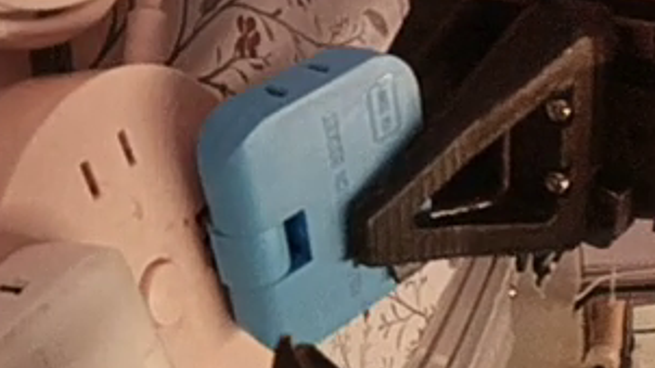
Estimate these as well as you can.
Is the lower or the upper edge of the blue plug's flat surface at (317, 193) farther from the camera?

the lower edge

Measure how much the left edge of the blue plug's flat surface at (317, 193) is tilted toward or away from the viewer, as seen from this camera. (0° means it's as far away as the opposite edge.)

41 degrees toward the viewer

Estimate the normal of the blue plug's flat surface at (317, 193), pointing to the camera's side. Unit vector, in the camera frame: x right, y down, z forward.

x=0.63, y=0.32, z=-0.71

